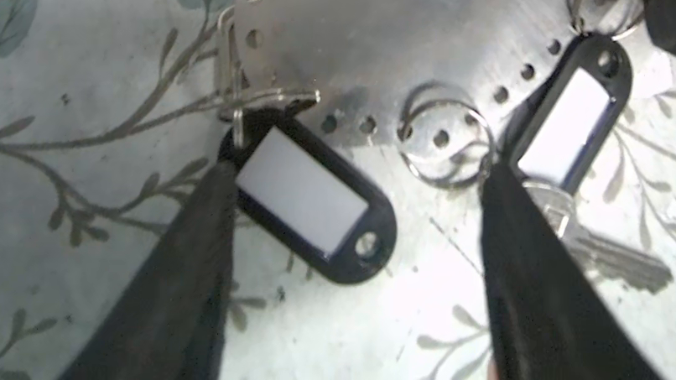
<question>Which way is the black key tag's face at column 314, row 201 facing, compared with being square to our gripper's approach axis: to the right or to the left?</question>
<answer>Right.</answer>
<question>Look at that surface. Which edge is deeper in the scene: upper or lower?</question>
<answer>Lower.</answer>
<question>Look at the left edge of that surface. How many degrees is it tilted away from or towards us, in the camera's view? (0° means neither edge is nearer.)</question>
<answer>7° towards.</answer>
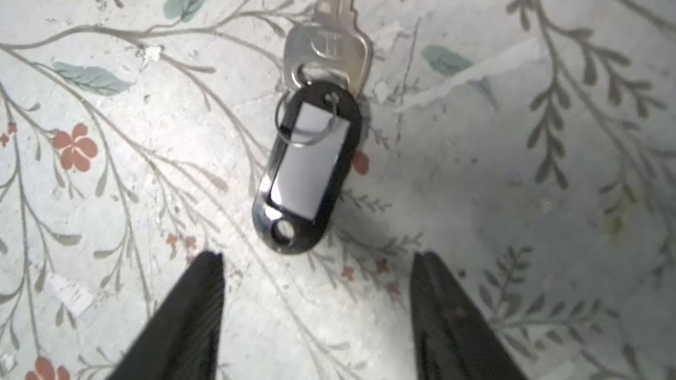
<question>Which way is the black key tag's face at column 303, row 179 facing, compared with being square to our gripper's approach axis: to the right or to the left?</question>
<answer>Left.</answer>
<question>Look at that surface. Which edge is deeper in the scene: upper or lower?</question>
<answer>Lower.</answer>
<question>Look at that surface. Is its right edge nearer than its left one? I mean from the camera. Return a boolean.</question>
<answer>True</answer>
